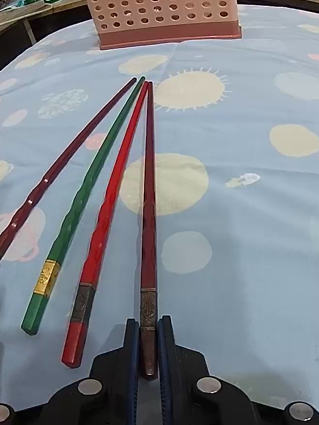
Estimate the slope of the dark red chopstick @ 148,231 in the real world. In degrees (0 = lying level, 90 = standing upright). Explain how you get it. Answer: Ends: lower 147,379; upper 150,84
Axis, upper to lower (right, down, forward): [0.01, 0.77, -0.64]
Up: [-0.17, -0.61, -0.77]
Result: 1°
